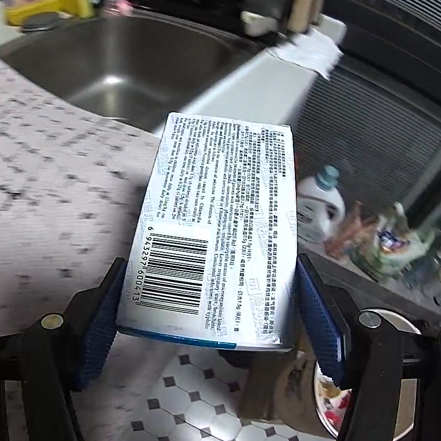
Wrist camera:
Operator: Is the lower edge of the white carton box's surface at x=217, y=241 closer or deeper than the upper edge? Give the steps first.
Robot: Normal (right, down, forward): (0.10, -0.43, -0.90)
Result: Closer.
